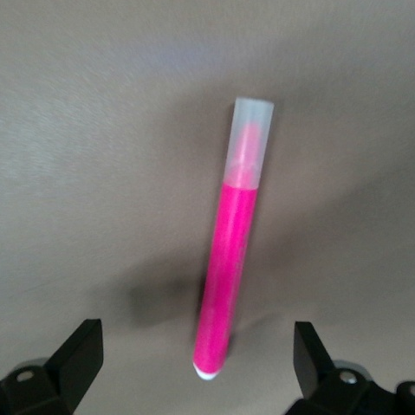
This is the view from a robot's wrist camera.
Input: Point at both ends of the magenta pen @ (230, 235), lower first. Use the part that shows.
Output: (205, 379) and (254, 99)
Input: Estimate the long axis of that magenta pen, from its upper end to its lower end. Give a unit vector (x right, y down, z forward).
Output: x=-0.15, y=0.96, z=0.22
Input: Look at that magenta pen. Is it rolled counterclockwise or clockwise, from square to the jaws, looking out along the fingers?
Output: clockwise
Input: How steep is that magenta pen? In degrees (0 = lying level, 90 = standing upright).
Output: 3°
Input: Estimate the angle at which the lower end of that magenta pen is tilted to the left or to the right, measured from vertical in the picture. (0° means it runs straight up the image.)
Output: 10° to the left
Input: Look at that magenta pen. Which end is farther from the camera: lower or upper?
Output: the lower end
